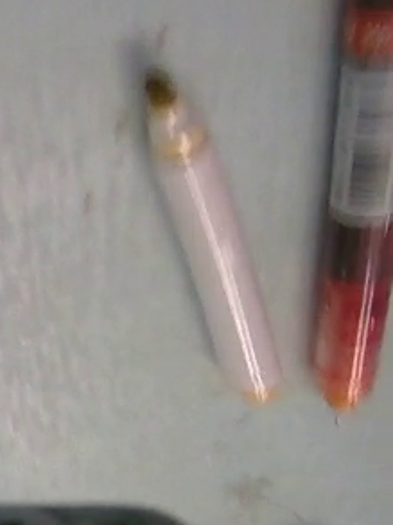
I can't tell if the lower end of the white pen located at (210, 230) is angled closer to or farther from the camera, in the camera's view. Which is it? farther
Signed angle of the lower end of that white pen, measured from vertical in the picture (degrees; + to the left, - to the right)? -18
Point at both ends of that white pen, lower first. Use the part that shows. (265, 401) and (157, 69)
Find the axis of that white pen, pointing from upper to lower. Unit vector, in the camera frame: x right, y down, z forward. [0.19, 0.66, 0.73]
